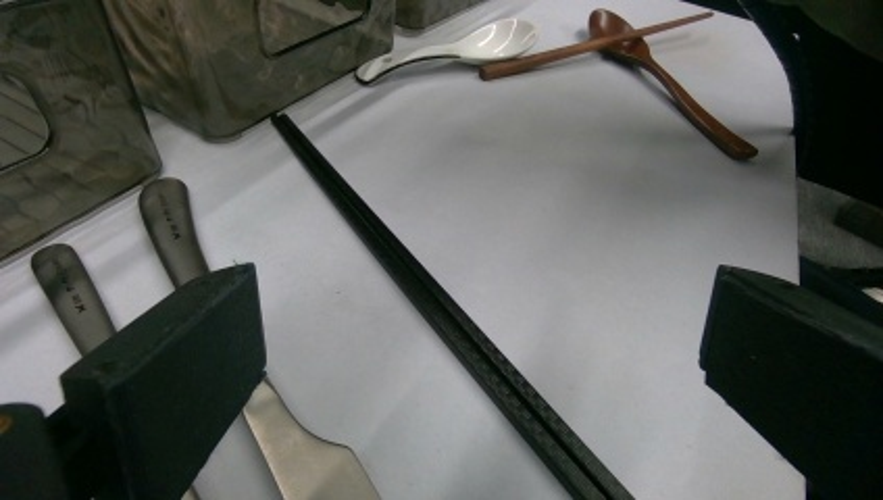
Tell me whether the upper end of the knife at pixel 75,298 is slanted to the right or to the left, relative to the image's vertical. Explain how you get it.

Ends: upper 49,246; lower 99,347
Result: left

